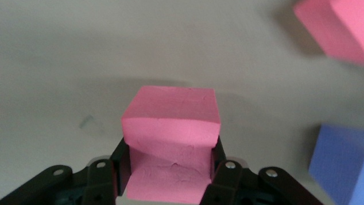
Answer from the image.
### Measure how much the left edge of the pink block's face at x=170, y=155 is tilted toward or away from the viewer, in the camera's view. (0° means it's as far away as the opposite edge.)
5° away.

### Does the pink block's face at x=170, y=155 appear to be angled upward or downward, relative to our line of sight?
Down.

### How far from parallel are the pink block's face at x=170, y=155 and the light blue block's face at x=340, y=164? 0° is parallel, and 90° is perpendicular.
88°.

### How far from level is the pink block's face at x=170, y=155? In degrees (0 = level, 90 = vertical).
4°.

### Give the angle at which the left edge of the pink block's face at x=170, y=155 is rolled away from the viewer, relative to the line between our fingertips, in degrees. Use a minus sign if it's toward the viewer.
1

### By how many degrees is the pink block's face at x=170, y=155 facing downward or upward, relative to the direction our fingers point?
10° down.

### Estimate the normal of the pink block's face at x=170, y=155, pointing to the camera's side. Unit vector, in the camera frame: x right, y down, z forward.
(-0.03, 0.39, -0.92)

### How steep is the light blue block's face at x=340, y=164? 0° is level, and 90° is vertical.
87°.

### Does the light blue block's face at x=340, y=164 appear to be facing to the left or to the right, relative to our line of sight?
Left.

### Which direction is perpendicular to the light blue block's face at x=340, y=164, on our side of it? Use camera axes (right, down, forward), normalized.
(-0.98, -0.17, -0.09)

